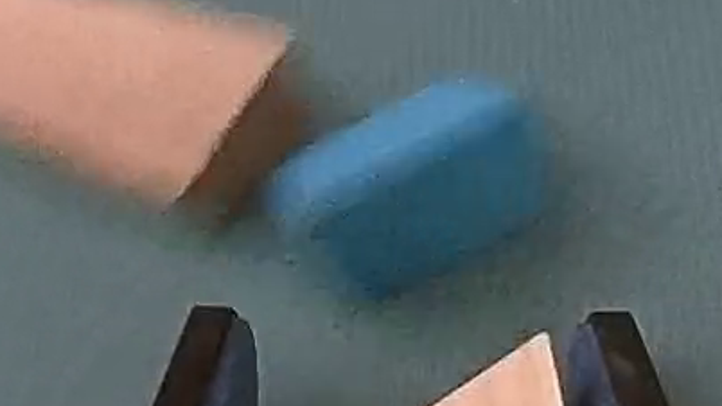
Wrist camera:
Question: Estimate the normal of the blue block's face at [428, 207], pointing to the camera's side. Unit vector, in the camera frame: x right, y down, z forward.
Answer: x=0.39, y=0.66, z=-0.65

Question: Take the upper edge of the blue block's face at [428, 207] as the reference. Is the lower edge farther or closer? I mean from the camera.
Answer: farther

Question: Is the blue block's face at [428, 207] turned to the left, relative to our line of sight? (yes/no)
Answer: no

